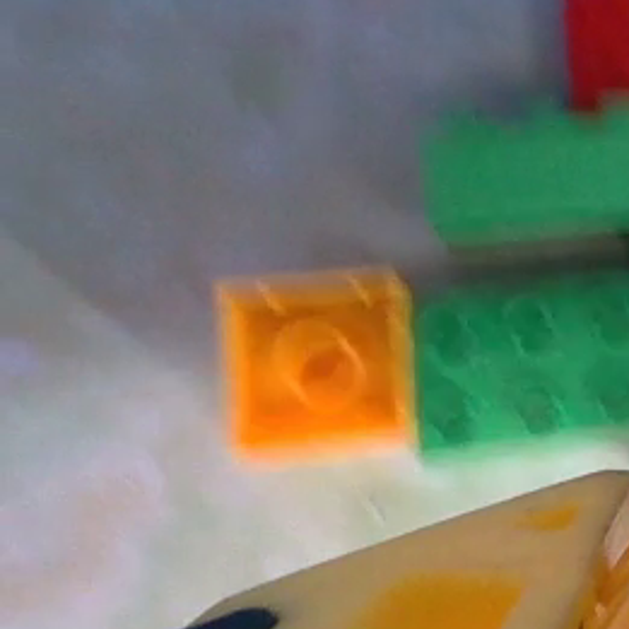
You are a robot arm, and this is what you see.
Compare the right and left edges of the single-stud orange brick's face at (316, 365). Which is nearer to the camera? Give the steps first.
Normal (right, down, forward): x=-0.18, y=-0.02, z=-0.98
Result: right

